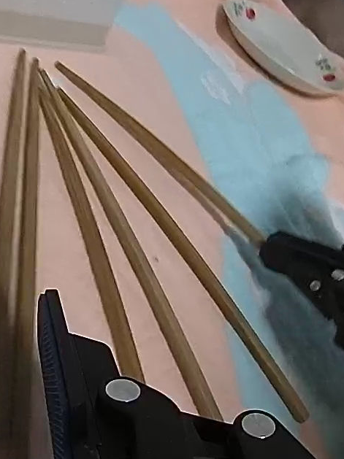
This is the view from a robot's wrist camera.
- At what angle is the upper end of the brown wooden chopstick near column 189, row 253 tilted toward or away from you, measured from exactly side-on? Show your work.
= Ends: upper column 57, row 91; lower column 304, row 421
Axis, lower to upper (right, down, forward): (-0.61, -0.77, 0.17)
Result: 7° away from me
